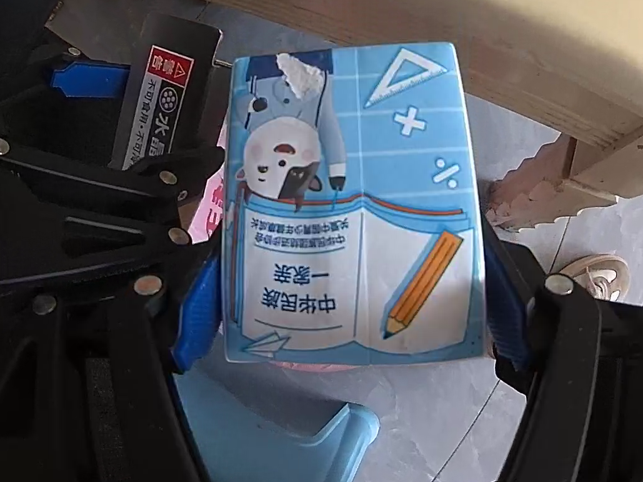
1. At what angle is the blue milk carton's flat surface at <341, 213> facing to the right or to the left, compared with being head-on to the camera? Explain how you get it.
Normal (right, down, forward): x=-0.16, y=-0.05, z=-0.99
Result: 6 deg to the left
